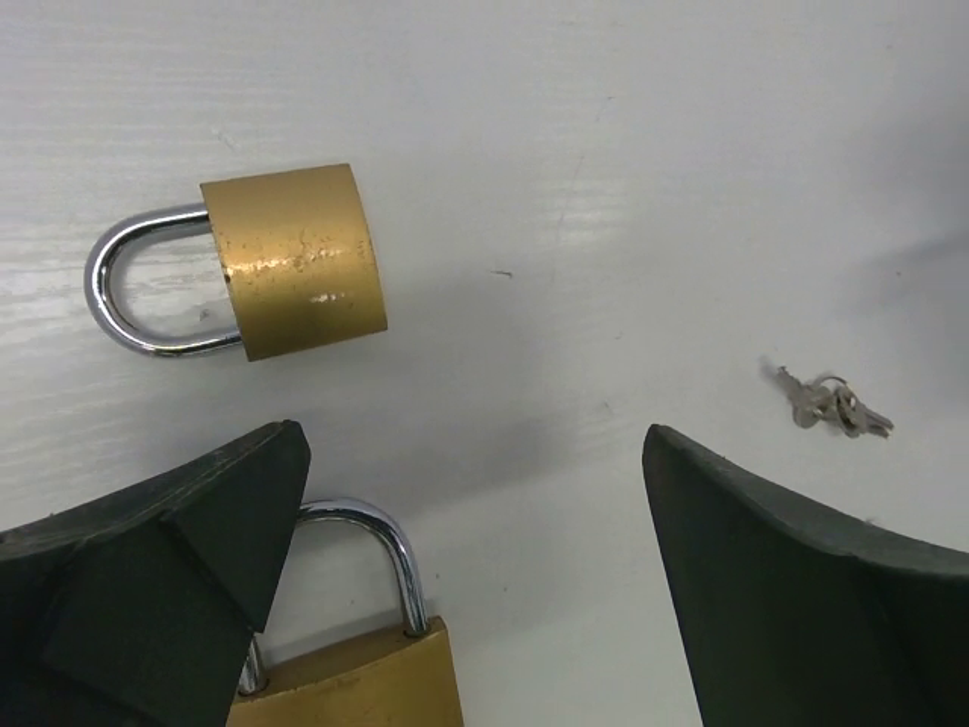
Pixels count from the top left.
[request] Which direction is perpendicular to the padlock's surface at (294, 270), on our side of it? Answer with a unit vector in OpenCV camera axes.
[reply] [0.33, 0.13, -0.93]
